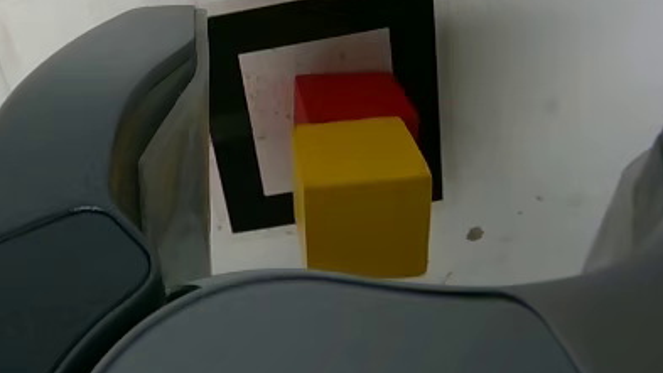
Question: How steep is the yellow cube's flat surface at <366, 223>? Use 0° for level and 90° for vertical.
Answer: 1°.

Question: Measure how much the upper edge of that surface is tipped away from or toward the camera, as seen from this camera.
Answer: 36° toward.

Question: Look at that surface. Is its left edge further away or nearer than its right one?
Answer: Nearer.

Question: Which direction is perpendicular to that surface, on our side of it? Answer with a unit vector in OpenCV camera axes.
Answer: [0.16, 0.53, -0.83]

